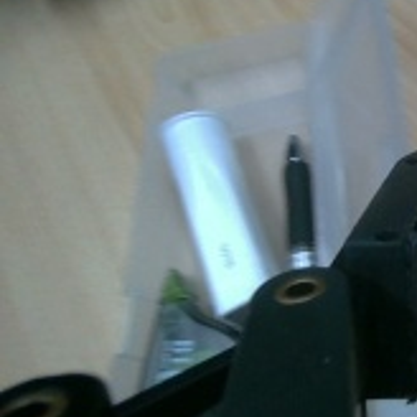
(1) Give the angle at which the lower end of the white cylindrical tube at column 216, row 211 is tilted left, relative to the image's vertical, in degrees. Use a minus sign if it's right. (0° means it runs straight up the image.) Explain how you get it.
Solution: Ends: lower column 242, row 309; upper column 189, row 112
Result: -15
